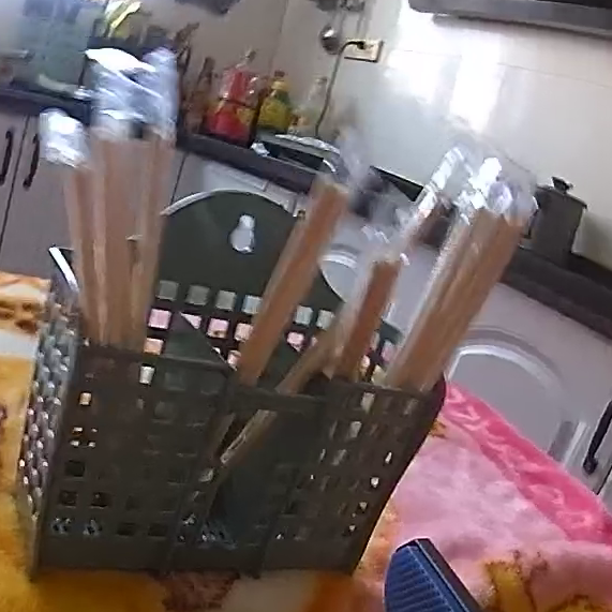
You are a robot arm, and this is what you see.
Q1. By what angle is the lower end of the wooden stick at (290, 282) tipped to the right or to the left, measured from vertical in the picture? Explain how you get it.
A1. Ends: lower (242, 382); upper (335, 182)
Result: left by 25 deg

